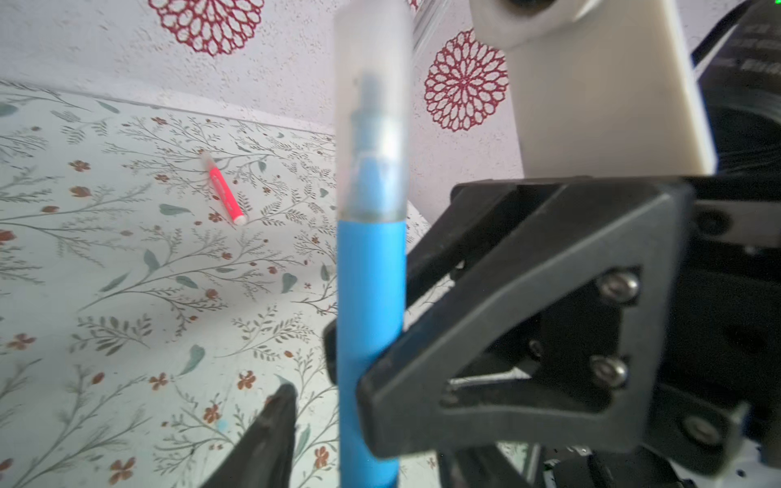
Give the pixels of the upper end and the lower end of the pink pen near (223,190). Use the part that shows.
(203,151) and (242,225)
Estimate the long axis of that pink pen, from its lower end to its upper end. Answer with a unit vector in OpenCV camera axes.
[-0.60, -0.74, 0.32]
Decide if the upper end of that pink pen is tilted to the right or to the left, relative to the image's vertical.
to the left
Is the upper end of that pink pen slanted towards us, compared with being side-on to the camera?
no
